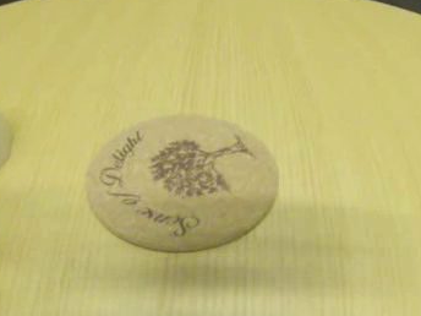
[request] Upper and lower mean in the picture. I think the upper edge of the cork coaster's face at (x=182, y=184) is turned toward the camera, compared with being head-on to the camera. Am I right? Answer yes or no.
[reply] no
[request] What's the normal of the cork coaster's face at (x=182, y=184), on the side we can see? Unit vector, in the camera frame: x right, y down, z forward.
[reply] (0.05, -0.69, -0.73)
